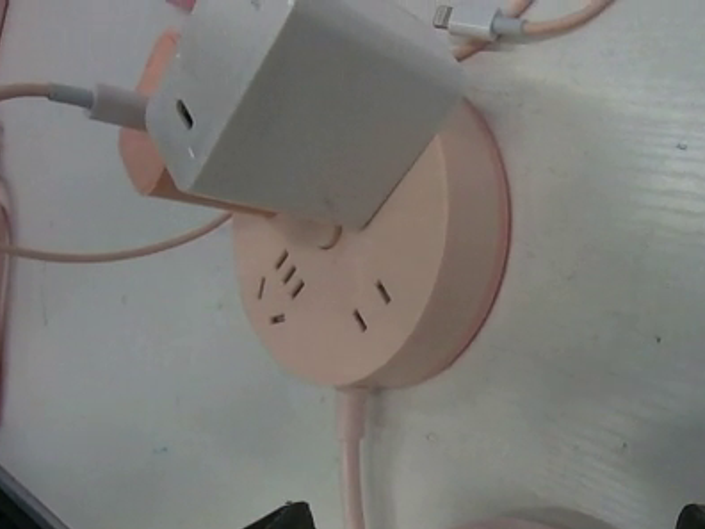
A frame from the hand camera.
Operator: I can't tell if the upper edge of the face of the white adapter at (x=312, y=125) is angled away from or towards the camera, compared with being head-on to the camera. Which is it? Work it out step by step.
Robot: Normal (right, down, forward): [0.38, 0.75, -0.54]
Result: Towards
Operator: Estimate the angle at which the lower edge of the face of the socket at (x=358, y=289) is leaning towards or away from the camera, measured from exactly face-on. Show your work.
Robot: Normal (right, down, forward): [-0.74, -0.09, -0.67]
Result: 5° towards
